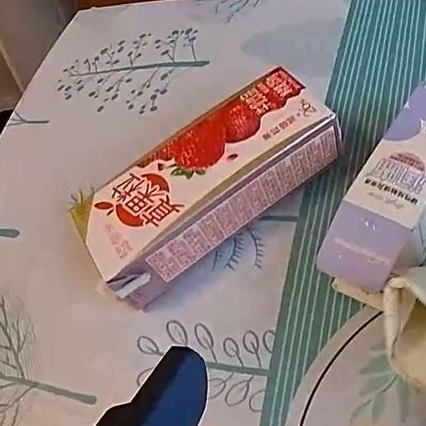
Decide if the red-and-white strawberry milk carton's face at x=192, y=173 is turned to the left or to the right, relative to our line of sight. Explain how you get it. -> Normal (right, down, forward): (-0.30, -0.46, -0.84)
Result: Left.
